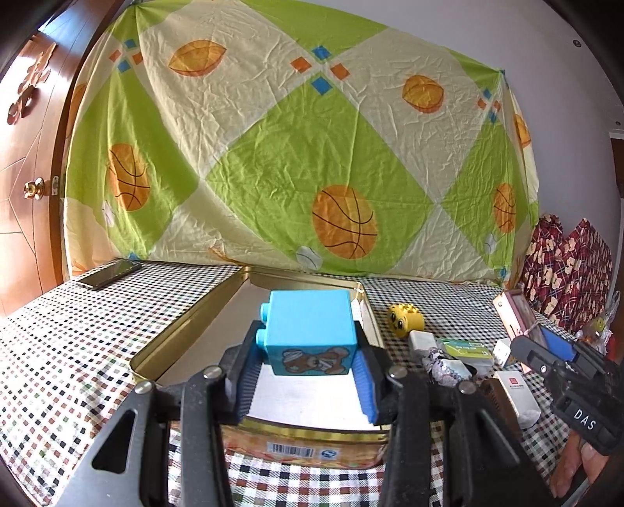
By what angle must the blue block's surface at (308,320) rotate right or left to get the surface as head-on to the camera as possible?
turn it right by 2 deg
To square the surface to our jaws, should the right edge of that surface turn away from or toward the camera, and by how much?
turn it away from the camera by 3 deg
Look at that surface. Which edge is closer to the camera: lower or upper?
lower
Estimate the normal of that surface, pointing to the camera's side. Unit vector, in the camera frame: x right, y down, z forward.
(-0.01, -0.79, -0.61)
